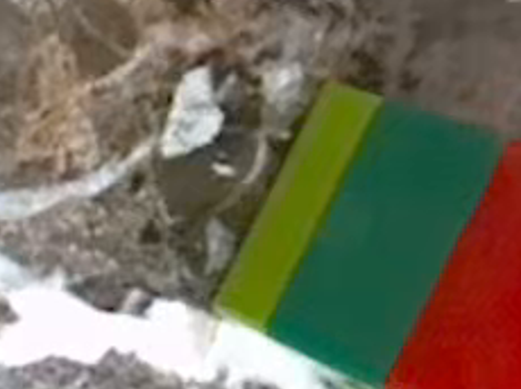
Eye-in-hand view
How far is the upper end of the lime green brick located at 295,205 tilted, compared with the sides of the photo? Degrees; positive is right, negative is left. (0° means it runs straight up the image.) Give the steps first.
Ends: upper 353,87; lower 238,321
Result: 26
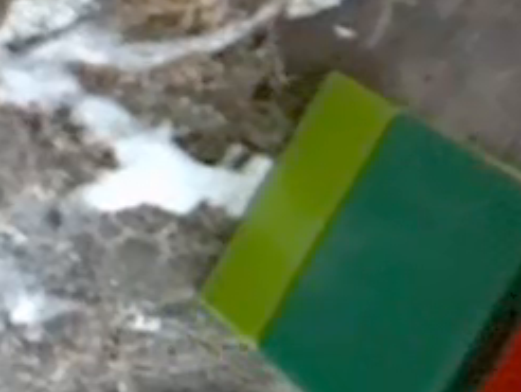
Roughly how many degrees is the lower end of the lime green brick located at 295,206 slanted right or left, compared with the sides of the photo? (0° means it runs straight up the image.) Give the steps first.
Ends: lower 226,325; upper 365,87
Result: 30 degrees left
